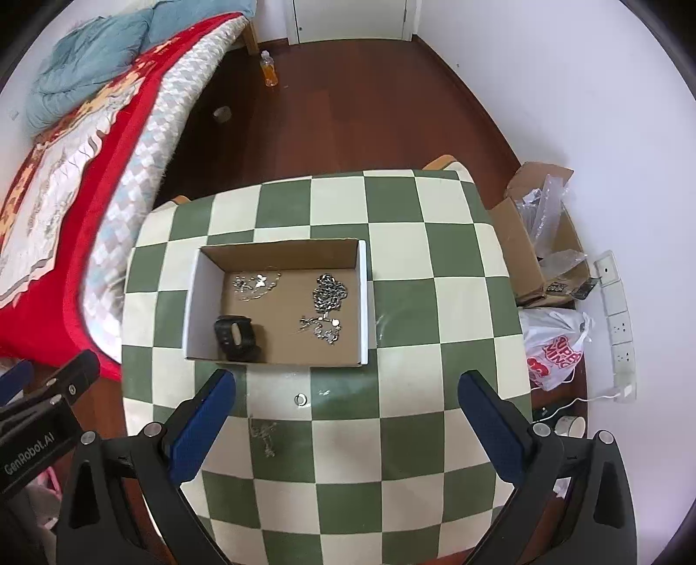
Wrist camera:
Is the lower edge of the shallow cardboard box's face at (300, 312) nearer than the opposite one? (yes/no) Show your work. Normal (right, down, forward): (-0.01, -0.31, -0.95)
Result: yes
